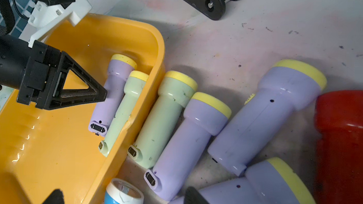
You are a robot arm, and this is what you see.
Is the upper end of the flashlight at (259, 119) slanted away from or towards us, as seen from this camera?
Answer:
Away from us.
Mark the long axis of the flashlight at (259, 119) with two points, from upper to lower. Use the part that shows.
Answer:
(311, 65) and (218, 163)
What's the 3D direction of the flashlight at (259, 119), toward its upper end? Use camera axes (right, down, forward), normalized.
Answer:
[0.66, -0.75, 0.10]
